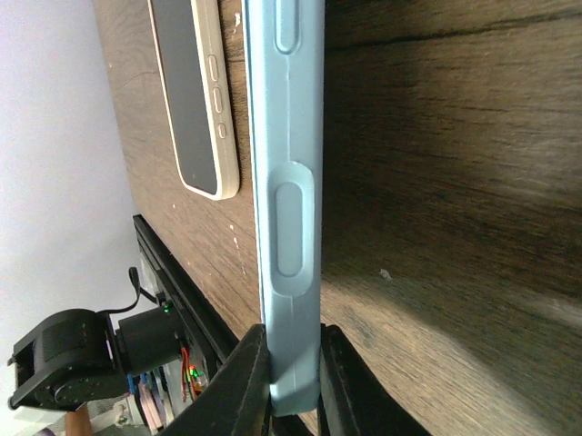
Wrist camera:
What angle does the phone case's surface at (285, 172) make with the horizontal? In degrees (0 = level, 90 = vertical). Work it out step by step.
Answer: Normal (right, down, forward): x=0.00, y=0.29, z=-0.96
Up: x=-0.84, y=0.23, z=-0.49
Result: 58 degrees
